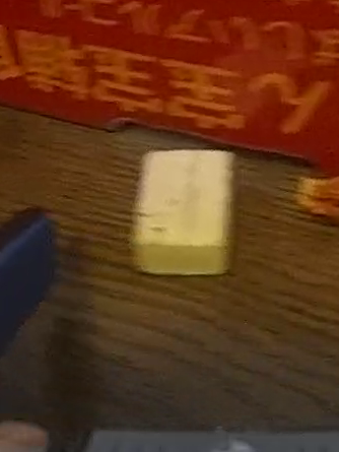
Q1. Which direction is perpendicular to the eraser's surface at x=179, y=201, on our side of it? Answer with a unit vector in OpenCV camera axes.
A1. (-0.11, -0.64, -0.76)

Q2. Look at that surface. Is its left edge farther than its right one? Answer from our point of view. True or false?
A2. true

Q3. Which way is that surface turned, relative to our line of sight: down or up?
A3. up

